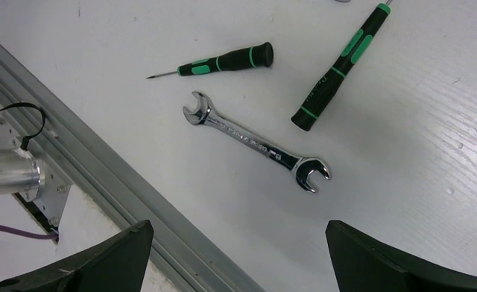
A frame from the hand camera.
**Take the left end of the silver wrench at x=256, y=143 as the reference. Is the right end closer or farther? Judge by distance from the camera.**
closer

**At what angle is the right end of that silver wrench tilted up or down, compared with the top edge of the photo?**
29 degrees down

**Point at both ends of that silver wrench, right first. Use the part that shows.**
x=327, y=182 and x=185, y=103

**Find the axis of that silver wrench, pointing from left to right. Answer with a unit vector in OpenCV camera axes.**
[0.78, 0.45, -0.43]

